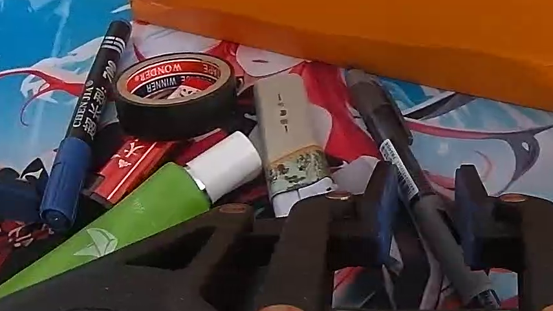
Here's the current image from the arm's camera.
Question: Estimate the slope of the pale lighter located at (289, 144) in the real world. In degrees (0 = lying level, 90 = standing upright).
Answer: 1°.

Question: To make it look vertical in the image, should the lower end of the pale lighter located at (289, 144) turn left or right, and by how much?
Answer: Turn it 10° left.

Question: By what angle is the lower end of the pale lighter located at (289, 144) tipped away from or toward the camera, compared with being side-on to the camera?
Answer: 49° toward.

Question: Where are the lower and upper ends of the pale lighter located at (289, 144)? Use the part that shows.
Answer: (303, 213) and (278, 74)

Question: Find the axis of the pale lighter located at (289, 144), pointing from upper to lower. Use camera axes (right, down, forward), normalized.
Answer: x=0.10, y=0.69, z=-0.72

